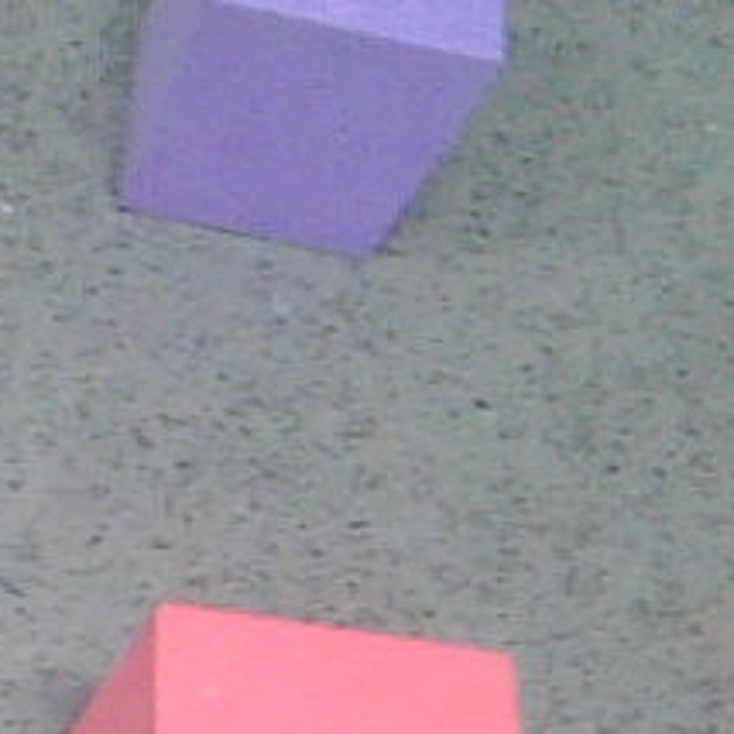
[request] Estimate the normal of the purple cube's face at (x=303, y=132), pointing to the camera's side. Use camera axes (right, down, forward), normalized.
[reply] (0.01, 0.77, -0.63)
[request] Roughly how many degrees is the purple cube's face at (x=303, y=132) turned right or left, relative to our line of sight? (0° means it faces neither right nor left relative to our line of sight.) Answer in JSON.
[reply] {"direction": "none", "degrees": 0}
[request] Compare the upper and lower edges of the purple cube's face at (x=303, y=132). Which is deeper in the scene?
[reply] The lower edge
